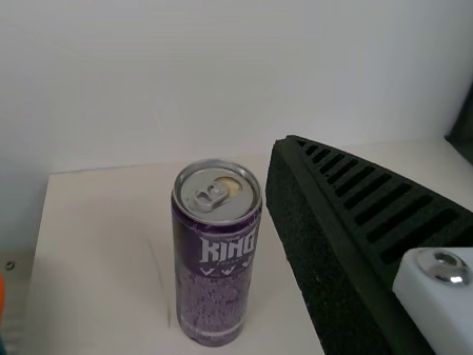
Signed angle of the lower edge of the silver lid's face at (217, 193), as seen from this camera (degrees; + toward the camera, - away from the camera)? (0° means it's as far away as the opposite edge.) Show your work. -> Normal (right, down, forward): [0.05, -0.68, -0.73]
Result: 41
